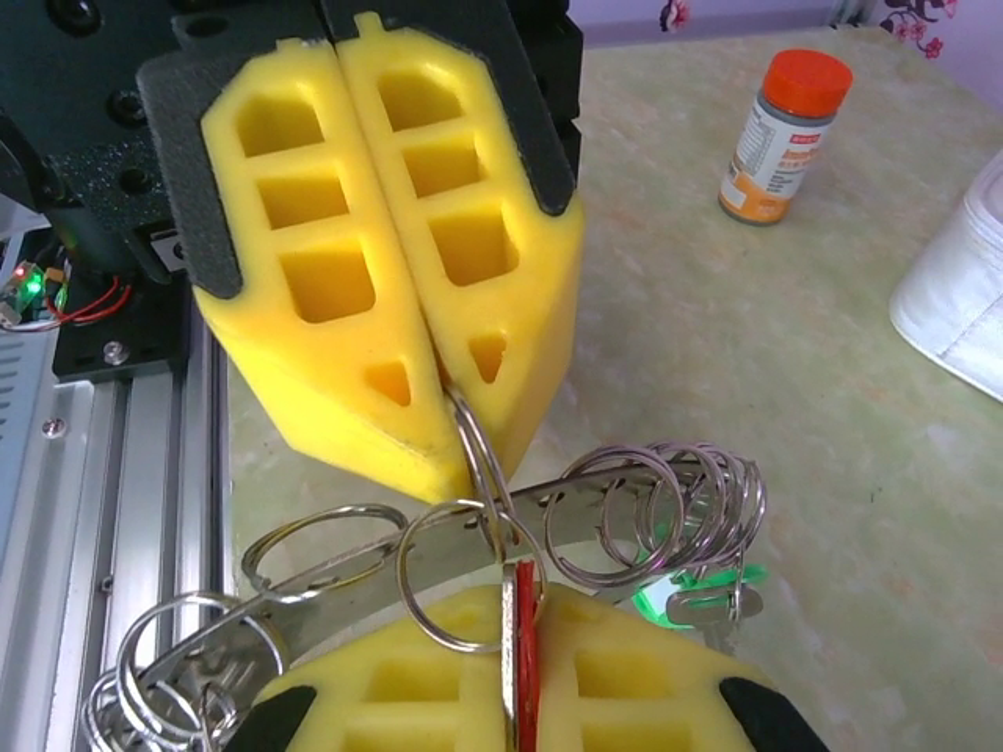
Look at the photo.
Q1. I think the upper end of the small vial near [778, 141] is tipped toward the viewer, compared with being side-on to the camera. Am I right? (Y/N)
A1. Y

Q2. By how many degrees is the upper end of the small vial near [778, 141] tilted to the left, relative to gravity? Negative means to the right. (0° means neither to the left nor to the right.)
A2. 0

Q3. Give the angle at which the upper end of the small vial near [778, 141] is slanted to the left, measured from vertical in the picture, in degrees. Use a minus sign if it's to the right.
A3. -25

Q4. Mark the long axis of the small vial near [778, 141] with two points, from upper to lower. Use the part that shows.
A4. [819, 52] and [741, 221]

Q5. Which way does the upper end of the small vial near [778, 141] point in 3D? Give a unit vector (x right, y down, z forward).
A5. x=0.07, y=-0.62, z=-0.78

